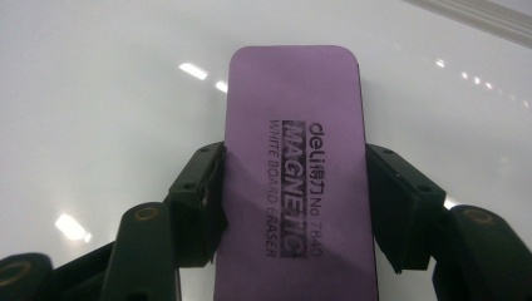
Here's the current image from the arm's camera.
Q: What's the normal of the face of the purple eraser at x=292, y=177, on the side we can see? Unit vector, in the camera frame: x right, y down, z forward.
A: [-0.05, -0.24, -0.97]
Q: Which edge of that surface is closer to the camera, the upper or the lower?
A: Lower
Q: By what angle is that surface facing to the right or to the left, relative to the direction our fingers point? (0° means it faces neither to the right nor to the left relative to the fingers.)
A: 4 degrees left
